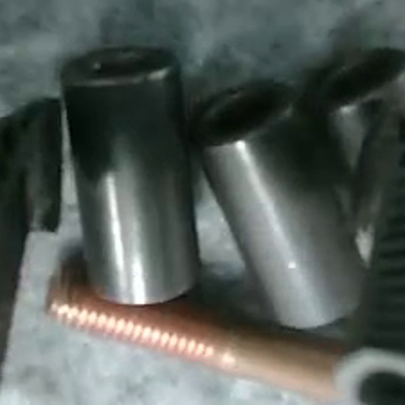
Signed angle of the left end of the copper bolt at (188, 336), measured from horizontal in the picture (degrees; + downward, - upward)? -13
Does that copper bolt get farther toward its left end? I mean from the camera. No
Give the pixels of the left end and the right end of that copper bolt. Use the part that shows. (45, 303) and (340, 371)
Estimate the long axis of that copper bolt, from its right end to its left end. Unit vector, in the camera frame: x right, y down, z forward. [-0.96, -0.21, -0.17]
